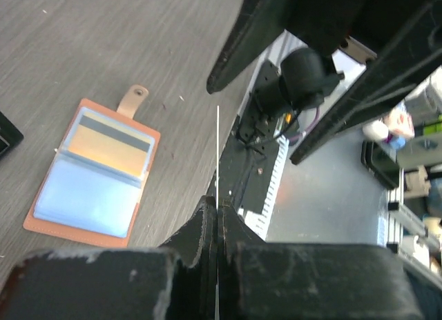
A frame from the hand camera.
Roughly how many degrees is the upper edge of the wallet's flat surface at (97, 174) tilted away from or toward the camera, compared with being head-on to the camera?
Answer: Away by 15°.
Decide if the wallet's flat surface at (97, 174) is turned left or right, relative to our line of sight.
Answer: Right.
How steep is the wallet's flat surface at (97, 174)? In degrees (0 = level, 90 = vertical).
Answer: 3°.
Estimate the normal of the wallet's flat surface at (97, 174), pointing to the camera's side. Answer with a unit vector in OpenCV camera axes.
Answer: [0.57, -0.29, -0.77]
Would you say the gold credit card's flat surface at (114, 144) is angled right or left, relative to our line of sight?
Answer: Right.
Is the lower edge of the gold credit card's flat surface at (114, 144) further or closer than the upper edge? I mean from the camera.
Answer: Closer.
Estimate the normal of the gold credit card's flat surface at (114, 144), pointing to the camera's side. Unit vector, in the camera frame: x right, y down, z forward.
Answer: [0.56, -0.31, -0.77]
